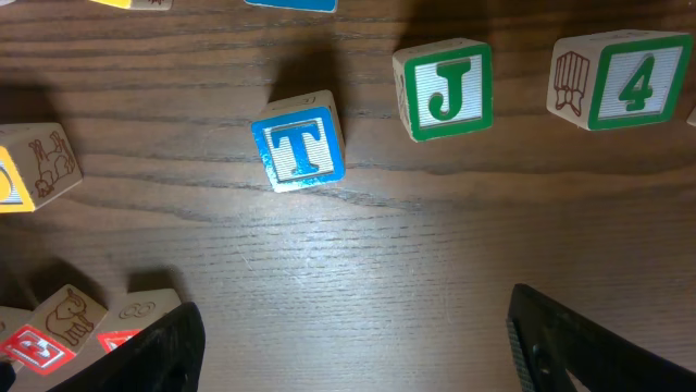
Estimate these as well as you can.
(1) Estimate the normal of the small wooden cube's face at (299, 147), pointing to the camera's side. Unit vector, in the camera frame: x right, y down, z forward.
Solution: (0.00, 0.45, -0.89)
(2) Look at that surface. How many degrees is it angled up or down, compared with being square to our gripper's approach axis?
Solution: 2 degrees down
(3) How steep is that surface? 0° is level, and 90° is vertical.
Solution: 1 degree
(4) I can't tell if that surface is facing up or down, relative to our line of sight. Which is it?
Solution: down
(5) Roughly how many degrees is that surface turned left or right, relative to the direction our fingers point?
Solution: 0 degrees
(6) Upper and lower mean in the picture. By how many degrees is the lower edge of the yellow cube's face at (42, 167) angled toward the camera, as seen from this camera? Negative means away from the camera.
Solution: 5
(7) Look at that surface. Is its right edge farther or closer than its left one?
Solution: farther
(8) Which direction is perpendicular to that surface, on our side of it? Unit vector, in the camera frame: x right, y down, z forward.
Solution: (1.00, -0.03, -0.02)
